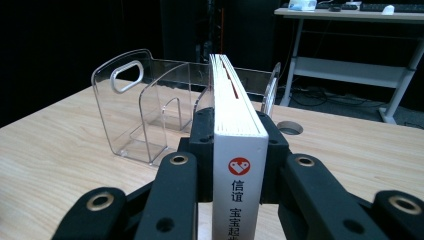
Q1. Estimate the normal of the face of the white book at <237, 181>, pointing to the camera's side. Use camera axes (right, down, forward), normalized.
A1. [0.02, 0.37, -0.93]

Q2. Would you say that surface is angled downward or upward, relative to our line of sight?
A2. downward

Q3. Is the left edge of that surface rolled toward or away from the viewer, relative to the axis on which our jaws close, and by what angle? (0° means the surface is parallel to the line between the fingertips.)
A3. 1° toward the viewer

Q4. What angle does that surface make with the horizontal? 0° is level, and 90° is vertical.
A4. 80°

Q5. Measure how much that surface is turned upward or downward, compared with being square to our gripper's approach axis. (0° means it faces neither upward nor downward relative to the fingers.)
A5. 4° downward

